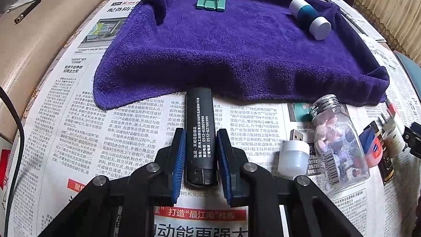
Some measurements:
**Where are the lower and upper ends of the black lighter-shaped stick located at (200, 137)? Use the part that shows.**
(201, 186) and (199, 87)

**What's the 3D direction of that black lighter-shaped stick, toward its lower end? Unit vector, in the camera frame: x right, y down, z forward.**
[0.06, 0.89, -0.46]

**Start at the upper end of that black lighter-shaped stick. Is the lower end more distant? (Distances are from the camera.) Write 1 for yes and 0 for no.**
0

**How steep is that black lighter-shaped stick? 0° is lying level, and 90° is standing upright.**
0°

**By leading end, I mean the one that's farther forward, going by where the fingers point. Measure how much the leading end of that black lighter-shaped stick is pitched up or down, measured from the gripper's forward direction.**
Up by 38°

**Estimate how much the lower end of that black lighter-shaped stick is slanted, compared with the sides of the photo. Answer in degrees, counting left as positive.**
-2

